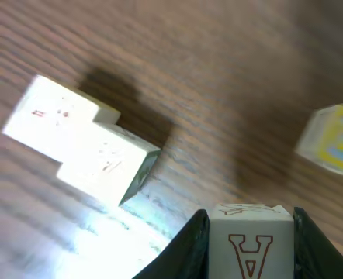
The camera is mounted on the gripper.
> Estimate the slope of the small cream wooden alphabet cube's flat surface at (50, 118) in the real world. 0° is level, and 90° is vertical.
4°
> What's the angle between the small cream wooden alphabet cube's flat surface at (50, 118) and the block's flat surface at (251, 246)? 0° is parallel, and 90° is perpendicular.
7°
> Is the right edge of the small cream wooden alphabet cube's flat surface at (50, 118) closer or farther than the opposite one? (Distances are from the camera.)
closer
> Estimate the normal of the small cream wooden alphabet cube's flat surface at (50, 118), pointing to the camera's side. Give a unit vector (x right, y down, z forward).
x=-0.20, y=-0.06, z=-0.98
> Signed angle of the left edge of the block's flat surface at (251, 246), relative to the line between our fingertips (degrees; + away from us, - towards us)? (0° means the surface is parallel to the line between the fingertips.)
-3
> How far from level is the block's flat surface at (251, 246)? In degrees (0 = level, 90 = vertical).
10°
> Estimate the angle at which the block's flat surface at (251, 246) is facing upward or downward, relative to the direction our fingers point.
35° upward
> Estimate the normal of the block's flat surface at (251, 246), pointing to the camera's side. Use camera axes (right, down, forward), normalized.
x=-0.24, y=-0.17, z=-0.96
